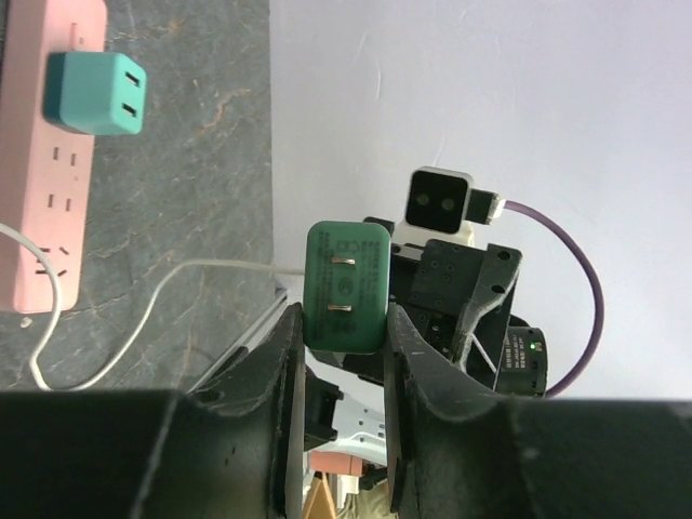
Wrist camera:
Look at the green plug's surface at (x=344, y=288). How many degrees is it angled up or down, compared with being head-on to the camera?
0 degrees
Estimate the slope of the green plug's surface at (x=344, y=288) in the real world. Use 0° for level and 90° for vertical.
85 degrees
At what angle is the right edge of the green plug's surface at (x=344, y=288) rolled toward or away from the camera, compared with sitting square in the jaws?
toward by 3 degrees
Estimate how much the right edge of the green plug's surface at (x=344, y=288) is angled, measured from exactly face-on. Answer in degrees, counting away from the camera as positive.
-5
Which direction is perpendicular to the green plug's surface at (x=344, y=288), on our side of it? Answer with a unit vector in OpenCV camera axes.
x=-0.08, y=-0.07, z=-0.99
